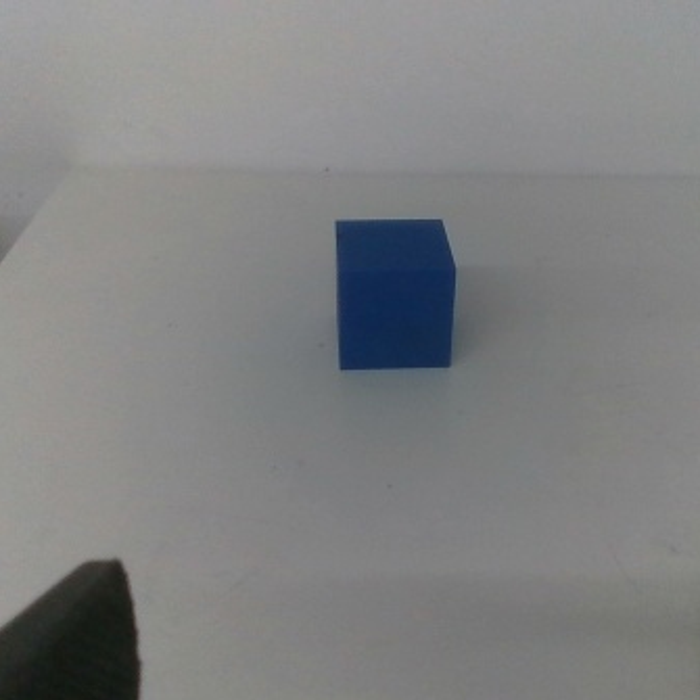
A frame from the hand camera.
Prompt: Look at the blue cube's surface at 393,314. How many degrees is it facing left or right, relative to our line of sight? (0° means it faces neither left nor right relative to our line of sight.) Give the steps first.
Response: Normal (right, down, forward): (0.02, 0.60, -0.80)
Result: 4° right.

